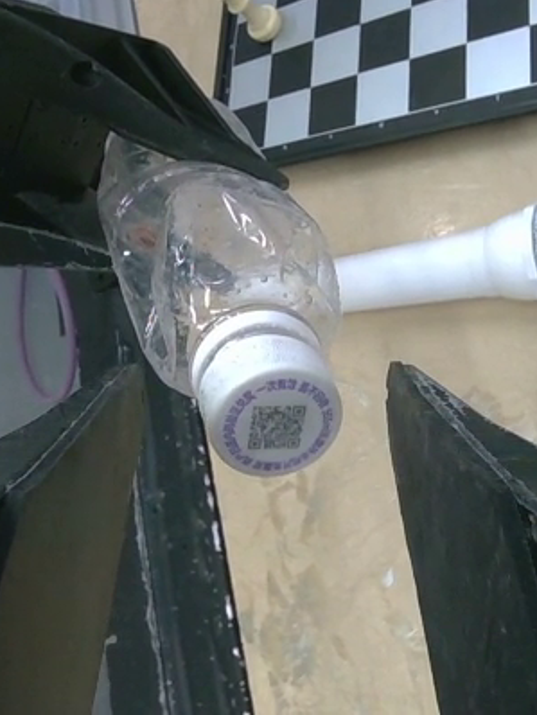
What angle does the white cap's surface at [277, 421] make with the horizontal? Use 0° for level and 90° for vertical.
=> 61 degrees
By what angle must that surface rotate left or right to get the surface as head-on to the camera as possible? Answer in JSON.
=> {"turn": "left", "degrees": 15}
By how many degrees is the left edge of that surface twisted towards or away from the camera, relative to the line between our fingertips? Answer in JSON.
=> {"direction": "towards", "degrees": 12}
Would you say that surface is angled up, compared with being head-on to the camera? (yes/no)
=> no
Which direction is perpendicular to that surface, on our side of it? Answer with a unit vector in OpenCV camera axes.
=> x=0.20, y=0.48, z=-0.85
